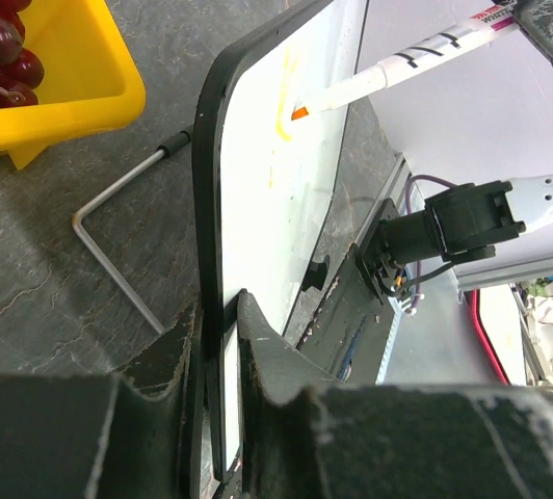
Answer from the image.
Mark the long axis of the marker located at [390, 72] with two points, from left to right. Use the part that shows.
[291, 117] and [517, 13]
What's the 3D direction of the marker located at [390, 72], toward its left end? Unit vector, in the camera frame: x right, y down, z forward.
x=-0.92, y=0.34, z=0.18
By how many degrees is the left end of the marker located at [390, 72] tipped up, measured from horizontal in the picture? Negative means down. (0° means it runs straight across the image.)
-25
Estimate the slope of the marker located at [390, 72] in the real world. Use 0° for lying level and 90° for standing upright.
68 degrees
